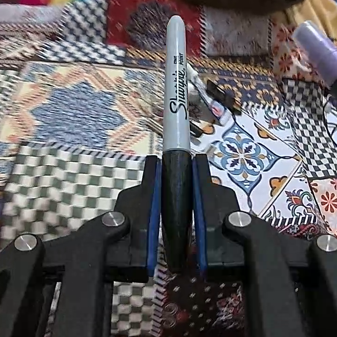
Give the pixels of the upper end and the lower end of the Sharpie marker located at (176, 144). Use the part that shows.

(175, 15) and (177, 272)

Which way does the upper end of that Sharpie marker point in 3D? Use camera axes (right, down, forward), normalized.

[0.00, -0.94, 0.35]

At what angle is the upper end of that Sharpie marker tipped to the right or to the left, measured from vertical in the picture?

left by 1°

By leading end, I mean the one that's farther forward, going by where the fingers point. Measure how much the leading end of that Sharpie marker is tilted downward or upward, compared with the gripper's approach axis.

up by 39°

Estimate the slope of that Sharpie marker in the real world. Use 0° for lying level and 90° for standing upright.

11°

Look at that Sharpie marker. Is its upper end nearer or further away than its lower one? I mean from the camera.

further away

